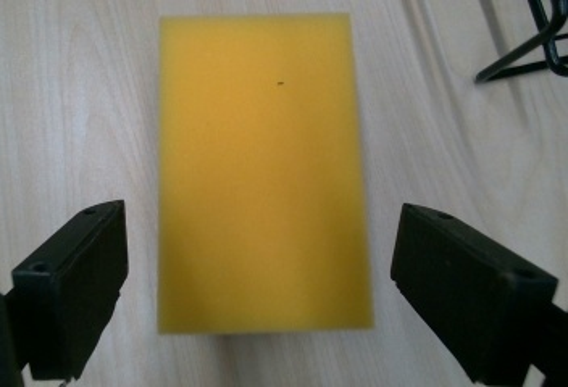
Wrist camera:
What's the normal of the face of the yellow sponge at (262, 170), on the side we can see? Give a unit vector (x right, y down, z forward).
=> x=0.15, y=-0.11, z=-0.98
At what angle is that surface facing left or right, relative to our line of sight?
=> Right by 5°
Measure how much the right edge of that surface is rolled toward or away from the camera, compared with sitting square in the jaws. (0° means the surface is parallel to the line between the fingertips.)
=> Toward the camera by 1°
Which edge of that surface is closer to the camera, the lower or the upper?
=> The lower edge
